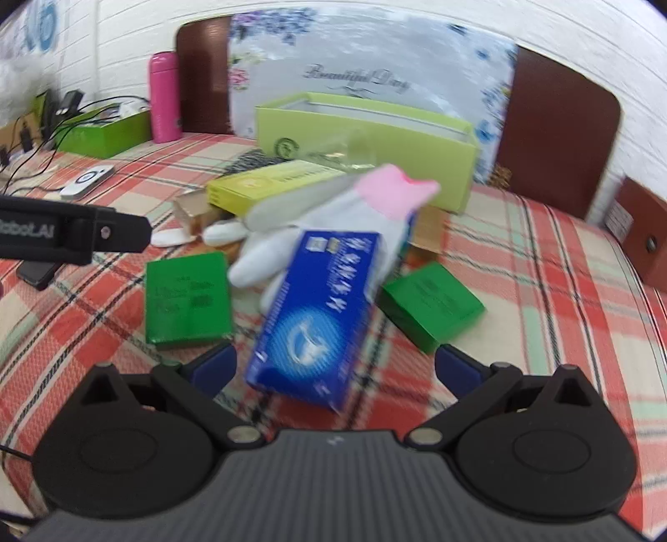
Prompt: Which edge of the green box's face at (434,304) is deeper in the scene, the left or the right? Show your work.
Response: Normal (right, down, forward): [0.10, -0.72, -0.68]
Result: Right

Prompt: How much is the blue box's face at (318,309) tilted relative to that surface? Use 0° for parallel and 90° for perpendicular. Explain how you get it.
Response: Normal (right, down, forward): [-0.14, -0.60, -0.78]
Other normal: [0.10, -0.72, -0.68]
Result: 17 degrees

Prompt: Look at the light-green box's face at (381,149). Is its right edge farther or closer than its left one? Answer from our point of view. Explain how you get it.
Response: Normal (right, down, forward): [-0.35, 0.61, -0.71]
Result: Closer

